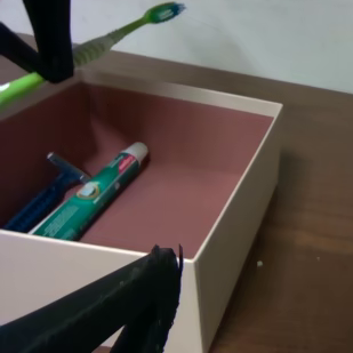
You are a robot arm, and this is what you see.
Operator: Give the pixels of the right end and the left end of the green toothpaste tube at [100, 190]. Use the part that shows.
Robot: [146, 146] and [47, 242]
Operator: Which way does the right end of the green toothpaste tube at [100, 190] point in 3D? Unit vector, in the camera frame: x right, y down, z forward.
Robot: (0.45, -0.62, 0.64)
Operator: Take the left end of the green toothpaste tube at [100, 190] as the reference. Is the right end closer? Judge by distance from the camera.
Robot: no
